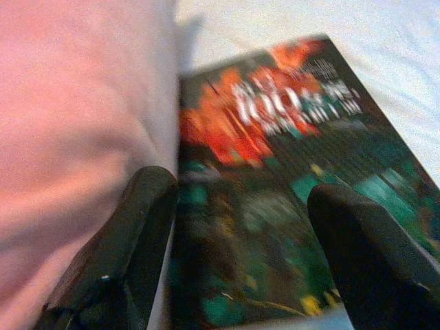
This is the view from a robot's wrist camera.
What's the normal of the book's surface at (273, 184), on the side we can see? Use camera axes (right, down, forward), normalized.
[-0.19, -0.58, -0.79]

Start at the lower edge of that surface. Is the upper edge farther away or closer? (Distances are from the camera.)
Farther away.

